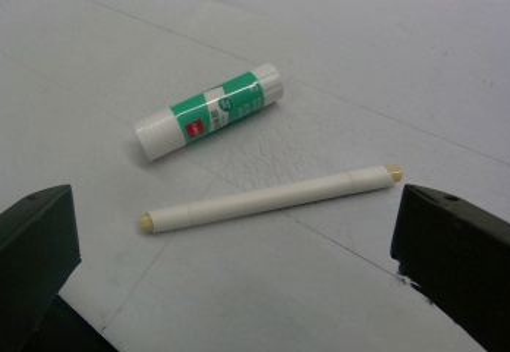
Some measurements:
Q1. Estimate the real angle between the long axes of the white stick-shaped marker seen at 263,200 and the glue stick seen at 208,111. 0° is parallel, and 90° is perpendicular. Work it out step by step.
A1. Ends: right 402,172; left 140,224
Axis, left to right (right, down, forward): x=0.97, y=-0.20, z=0.11
Other ends: right 280,77; left 140,143
Other axis, left to right: x=0.86, y=-0.44, z=0.24
Result: 17°

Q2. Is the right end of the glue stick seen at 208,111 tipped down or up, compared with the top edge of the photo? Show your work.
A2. Ends: right 280,77; left 140,143
Result: up

